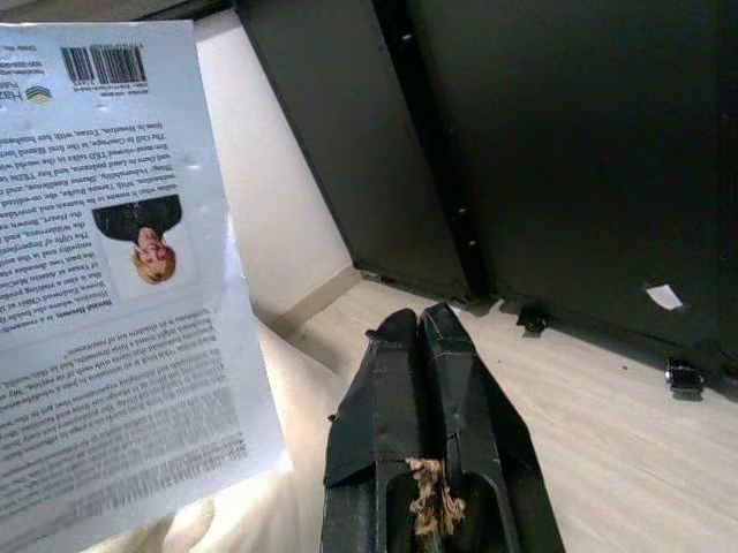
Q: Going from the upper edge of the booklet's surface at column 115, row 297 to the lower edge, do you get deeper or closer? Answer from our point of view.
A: Deeper.
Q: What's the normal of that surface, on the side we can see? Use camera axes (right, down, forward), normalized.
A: (0.58, 0.11, -0.81)
